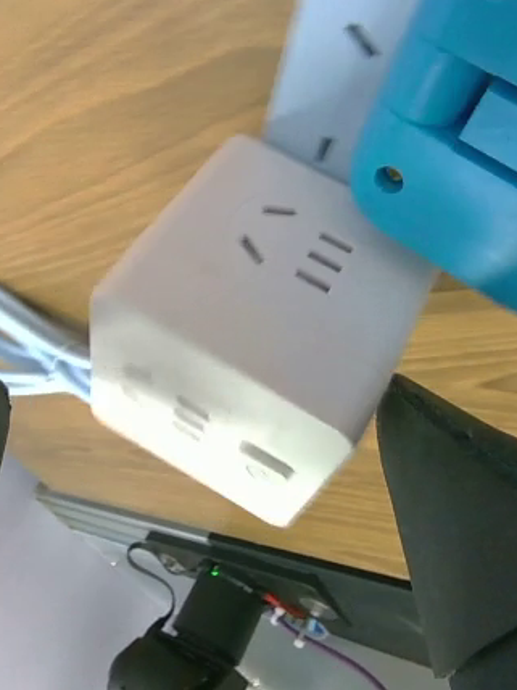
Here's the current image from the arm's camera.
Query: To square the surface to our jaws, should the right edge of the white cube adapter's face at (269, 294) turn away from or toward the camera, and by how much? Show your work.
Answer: Normal (right, down, forward): x=0.14, y=-0.43, z=-0.89
Line between the fingertips: x=1.00, y=-0.01, z=0.06
Result: Turn it toward the camera by 5°
